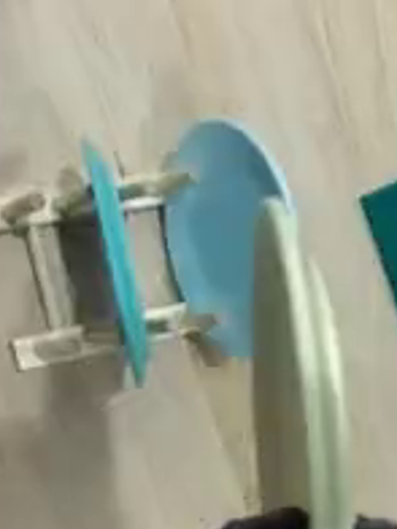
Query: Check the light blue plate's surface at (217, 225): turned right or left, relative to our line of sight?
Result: left
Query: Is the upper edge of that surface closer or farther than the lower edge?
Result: closer
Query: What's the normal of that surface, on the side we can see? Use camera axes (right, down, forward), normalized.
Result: x=-0.83, y=0.16, z=-0.54
